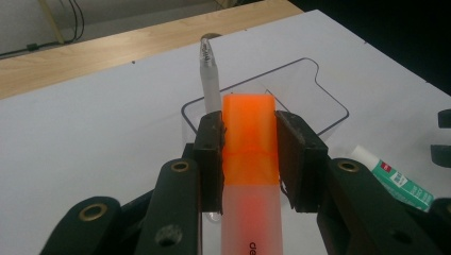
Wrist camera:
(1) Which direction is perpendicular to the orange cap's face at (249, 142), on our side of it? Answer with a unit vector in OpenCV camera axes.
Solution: x=0.03, y=-0.32, z=-0.95
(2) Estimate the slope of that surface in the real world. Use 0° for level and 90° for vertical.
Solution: 18°.
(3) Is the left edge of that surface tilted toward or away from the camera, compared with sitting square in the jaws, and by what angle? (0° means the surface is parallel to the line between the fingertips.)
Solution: Toward by 2°.
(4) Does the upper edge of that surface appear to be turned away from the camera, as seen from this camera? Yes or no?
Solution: Yes.
